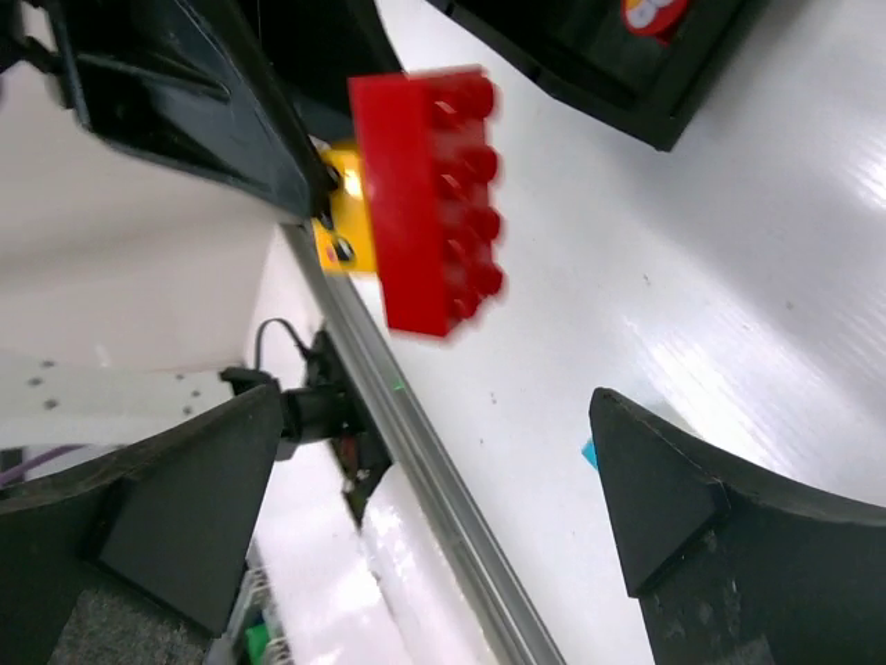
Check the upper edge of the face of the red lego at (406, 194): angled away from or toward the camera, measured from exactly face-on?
Toward the camera.

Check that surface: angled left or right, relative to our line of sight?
Left.

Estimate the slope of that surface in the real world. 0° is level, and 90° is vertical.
31 degrees.

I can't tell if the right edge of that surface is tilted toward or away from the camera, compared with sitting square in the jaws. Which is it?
Toward the camera.

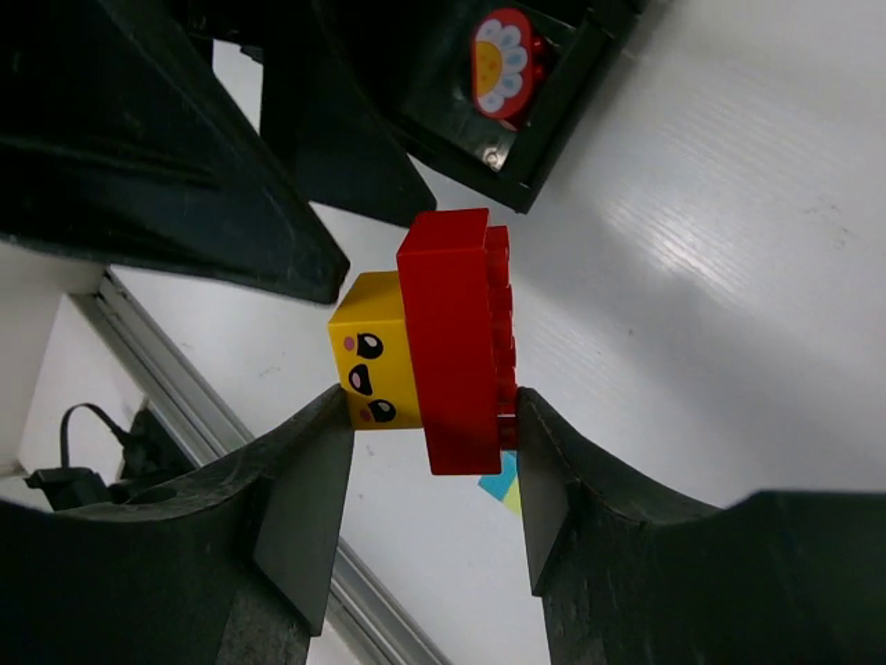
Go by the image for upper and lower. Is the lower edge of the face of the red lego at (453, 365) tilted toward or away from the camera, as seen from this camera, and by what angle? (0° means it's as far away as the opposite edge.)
32 degrees away from the camera.

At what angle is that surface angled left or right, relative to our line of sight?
7 degrees left.

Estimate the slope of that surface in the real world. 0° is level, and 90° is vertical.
32 degrees.

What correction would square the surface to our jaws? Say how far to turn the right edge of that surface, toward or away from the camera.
Turn it 6 degrees away from the camera.

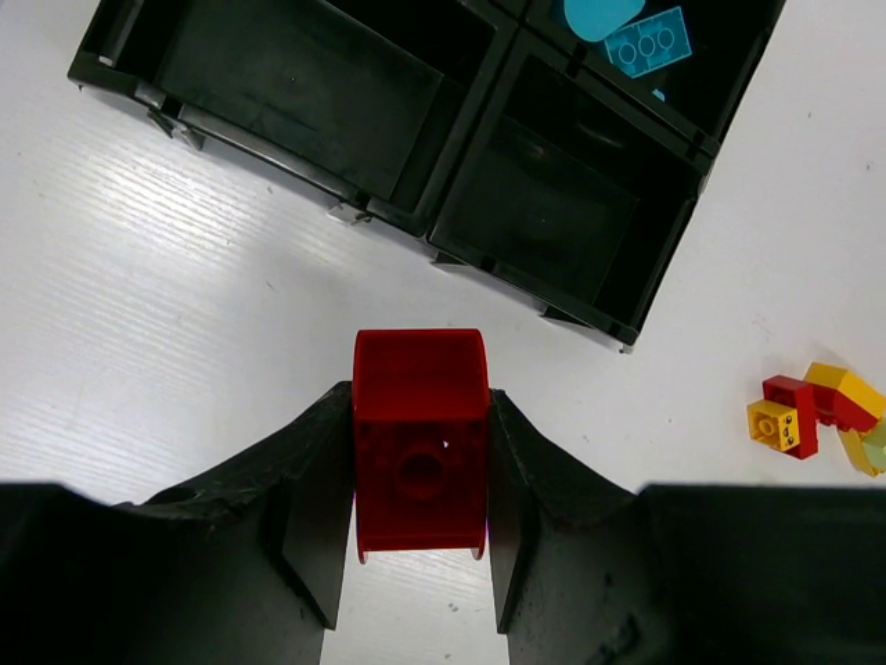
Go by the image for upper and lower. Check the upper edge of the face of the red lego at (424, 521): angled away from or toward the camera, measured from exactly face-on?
Toward the camera.

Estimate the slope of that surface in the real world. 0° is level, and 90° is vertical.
13 degrees.

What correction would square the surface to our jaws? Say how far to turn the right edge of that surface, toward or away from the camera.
Turn it 5 degrees toward the camera.

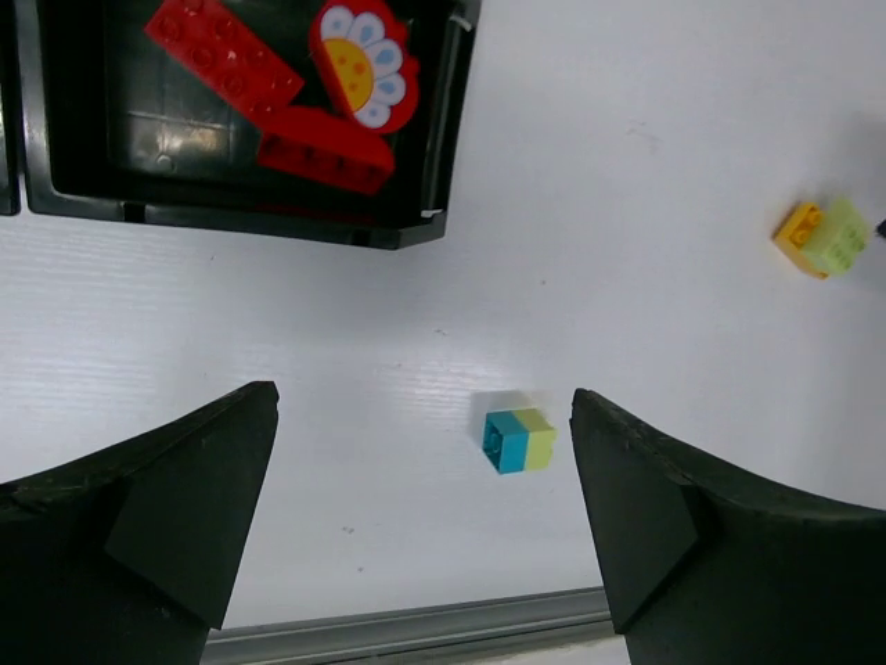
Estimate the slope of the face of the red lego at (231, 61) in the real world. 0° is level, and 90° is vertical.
4 degrees.

